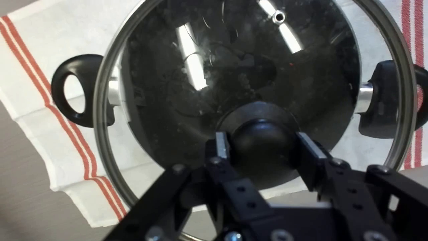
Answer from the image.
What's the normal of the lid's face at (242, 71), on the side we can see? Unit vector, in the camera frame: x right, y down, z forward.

[-0.02, 0.28, -0.96]

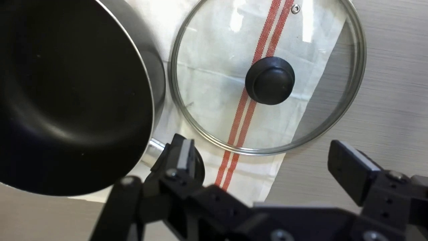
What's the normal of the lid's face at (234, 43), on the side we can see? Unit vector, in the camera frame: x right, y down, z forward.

[-0.04, 0.43, -0.90]

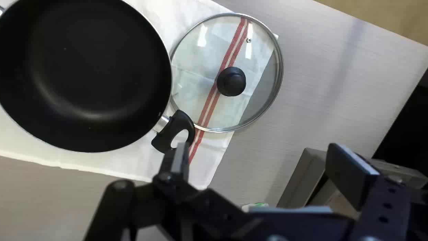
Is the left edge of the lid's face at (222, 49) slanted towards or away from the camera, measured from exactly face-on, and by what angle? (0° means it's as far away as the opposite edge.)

Towards by 15 degrees.

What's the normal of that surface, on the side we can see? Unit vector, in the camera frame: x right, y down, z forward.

[0.22, 0.39, -0.89]

